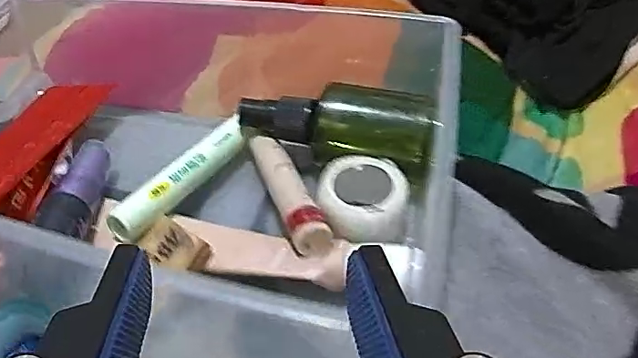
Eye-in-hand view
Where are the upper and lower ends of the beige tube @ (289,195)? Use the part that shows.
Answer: (257,133) and (321,256)
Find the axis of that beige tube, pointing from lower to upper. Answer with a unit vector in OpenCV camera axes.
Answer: x=-0.34, y=-0.57, z=0.75
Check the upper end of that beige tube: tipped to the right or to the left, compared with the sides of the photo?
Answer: Left.
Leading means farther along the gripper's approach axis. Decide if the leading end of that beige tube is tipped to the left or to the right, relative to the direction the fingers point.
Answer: Left.
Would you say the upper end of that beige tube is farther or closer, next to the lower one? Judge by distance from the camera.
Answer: Farther.
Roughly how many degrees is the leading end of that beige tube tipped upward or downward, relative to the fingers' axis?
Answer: Up by 15 degrees.
